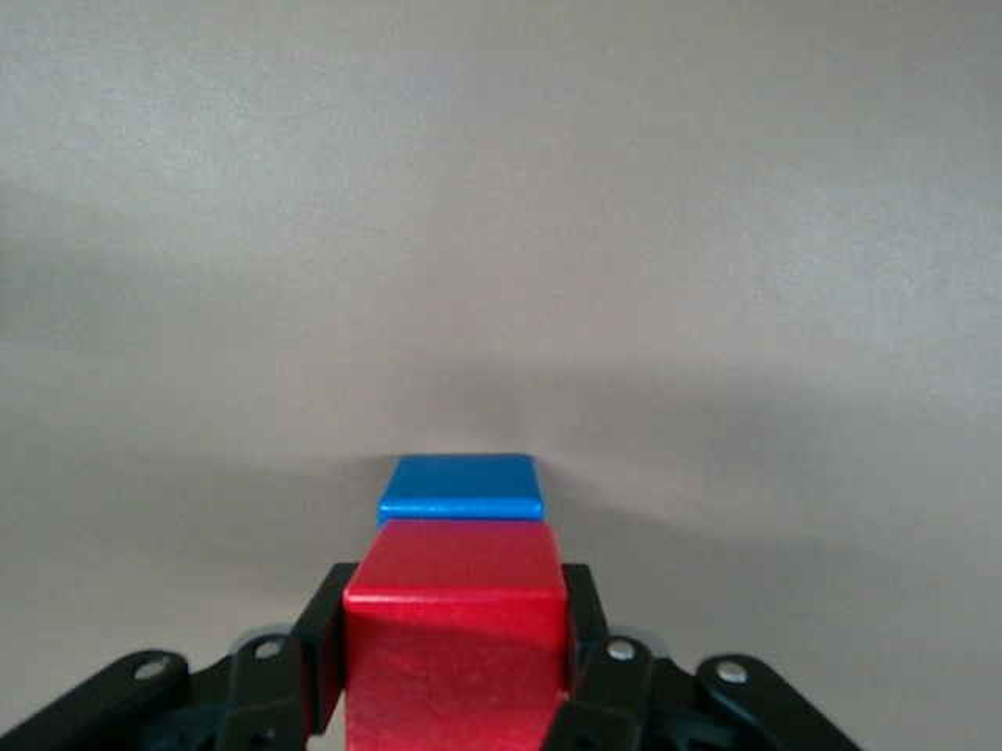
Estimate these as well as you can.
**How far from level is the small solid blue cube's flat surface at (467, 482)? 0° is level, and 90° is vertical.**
89°.

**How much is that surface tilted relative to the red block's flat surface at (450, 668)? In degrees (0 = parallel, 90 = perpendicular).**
85°.

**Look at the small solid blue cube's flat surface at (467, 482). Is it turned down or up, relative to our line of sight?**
Up.

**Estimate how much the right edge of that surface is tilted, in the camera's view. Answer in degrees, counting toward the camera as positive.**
3

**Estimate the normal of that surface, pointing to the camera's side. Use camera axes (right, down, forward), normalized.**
(0.00, -0.99, -0.17)

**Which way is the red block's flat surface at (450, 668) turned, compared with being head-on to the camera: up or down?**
Down.

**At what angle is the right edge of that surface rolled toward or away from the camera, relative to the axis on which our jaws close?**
2° away from the camera.

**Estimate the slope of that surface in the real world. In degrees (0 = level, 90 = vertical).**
5°.

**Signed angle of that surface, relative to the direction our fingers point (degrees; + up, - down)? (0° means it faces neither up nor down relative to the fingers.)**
2

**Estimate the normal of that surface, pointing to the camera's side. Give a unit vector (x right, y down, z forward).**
(0.03, 0.08, -1.00)

